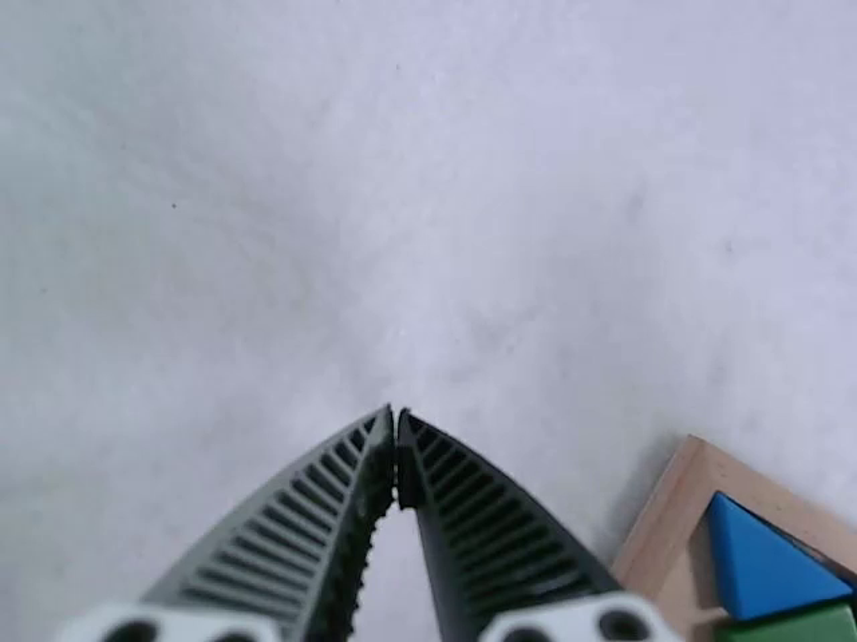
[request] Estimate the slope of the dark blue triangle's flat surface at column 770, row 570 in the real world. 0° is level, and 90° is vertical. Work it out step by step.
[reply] Normal (right, down, forward): (0.15, -0.05, -0.99)
Up: (0.11, -0.02, -0.99)
Result: 3°
